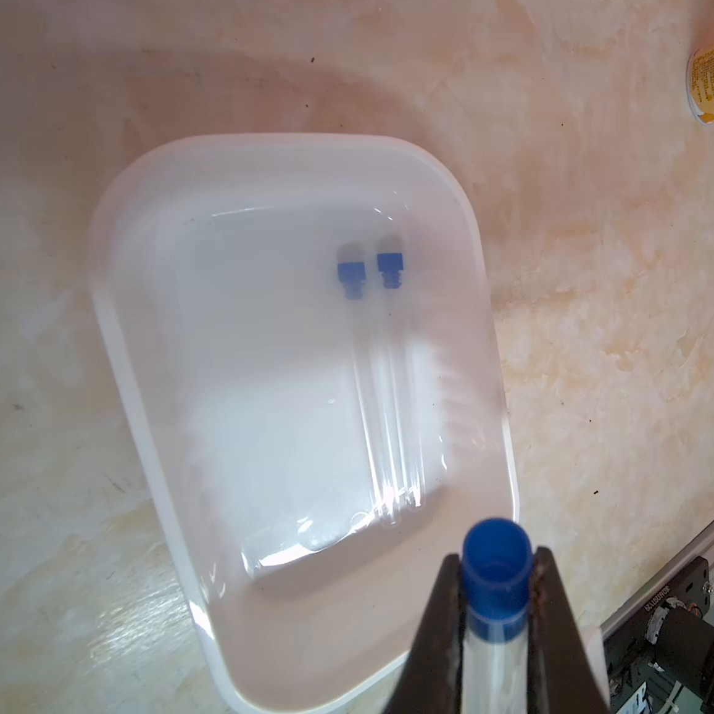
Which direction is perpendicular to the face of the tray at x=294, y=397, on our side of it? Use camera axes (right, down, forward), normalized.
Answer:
x=0.29, y=0.11, z=-0.95
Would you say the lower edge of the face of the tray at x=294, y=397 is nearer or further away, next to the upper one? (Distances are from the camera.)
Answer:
Further away.
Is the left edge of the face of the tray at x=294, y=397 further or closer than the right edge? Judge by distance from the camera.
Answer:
Closer.
